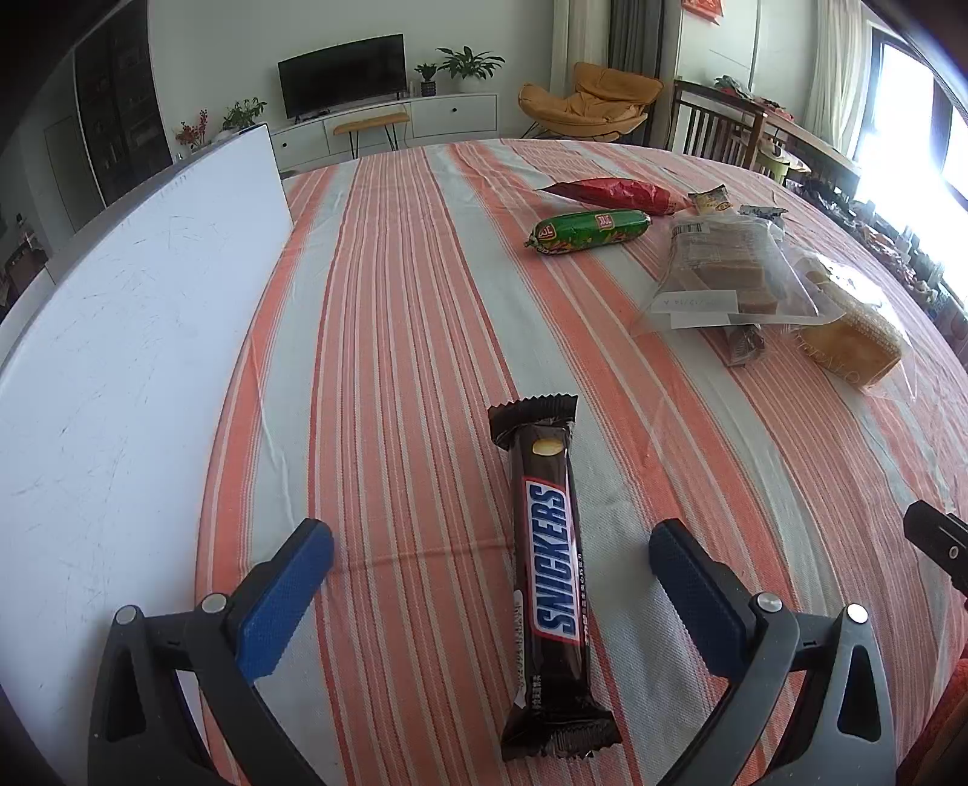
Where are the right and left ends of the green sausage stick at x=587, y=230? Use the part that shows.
x=650, y=222 and x=524, y=242
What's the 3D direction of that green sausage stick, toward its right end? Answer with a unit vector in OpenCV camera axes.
(0.91, -0.35, 0.24)
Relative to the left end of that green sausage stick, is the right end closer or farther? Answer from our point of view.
Farther
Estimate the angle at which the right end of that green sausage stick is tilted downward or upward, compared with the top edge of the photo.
Upward by 9 deg
